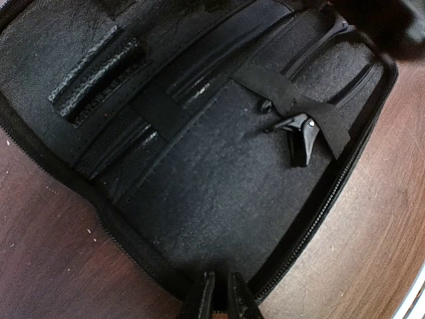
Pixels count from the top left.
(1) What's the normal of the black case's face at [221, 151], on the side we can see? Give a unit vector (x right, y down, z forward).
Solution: (0.07, -0.17, -0.98)
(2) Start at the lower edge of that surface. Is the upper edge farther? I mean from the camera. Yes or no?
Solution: yes
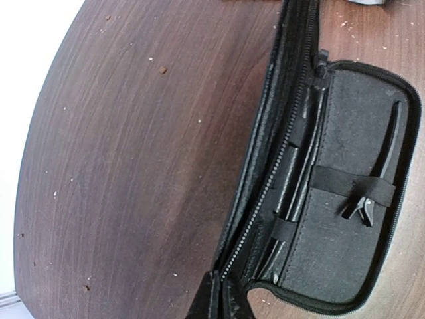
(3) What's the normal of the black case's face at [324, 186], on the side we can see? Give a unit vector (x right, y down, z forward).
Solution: (-0.32, -0.08, -0.94)
